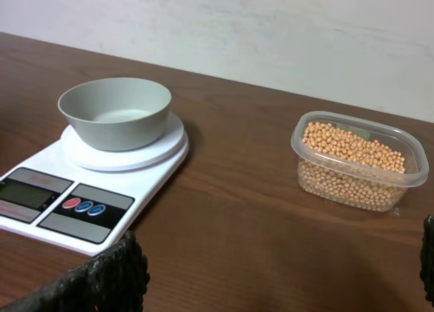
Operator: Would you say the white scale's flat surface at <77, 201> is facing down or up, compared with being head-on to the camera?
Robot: Up
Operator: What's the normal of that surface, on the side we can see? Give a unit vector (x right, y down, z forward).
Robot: x=-0.03, y=-0.73, z=-0.68
